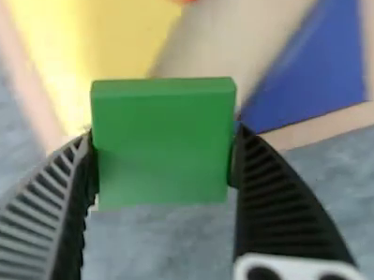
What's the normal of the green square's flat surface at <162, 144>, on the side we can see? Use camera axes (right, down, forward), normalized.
x=0.07, y=0.57, z=-0.82
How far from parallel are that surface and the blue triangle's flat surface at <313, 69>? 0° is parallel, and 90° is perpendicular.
6°
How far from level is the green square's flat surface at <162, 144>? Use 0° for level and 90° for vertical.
5°
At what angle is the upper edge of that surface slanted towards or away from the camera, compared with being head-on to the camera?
towards by 35°
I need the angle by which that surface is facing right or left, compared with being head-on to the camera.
right by 1°
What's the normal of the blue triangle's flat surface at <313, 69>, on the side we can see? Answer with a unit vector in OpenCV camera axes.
x=0.11, y=0.49, z=-0.86
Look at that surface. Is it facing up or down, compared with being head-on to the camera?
down
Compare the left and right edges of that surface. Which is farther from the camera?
right
